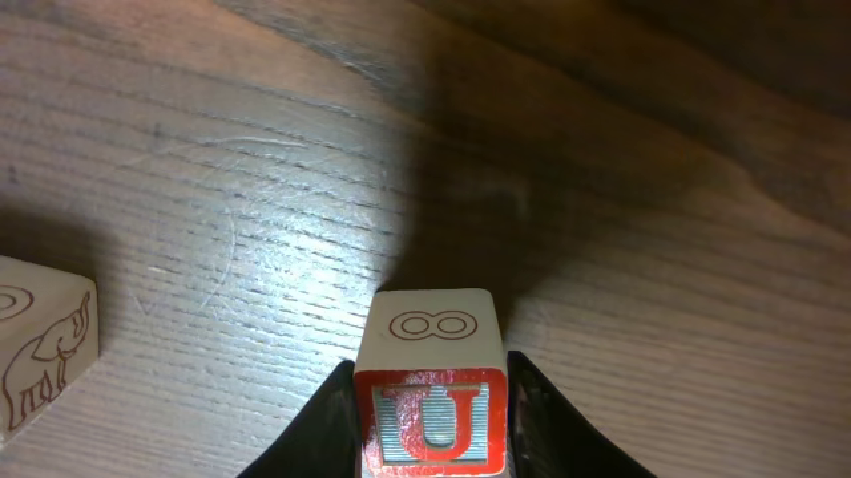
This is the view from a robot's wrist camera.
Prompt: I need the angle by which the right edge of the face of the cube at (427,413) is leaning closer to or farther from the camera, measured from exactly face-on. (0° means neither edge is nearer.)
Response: closer by 1 degree

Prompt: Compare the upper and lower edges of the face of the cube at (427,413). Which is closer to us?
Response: upper

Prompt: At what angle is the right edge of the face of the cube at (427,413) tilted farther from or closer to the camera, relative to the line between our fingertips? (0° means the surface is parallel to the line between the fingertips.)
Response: closer by 1 degree

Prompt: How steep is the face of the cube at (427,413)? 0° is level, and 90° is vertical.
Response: 6 degrees

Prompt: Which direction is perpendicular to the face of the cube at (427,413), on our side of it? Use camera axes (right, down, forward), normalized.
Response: [-0.02, 0.29, -0.96]

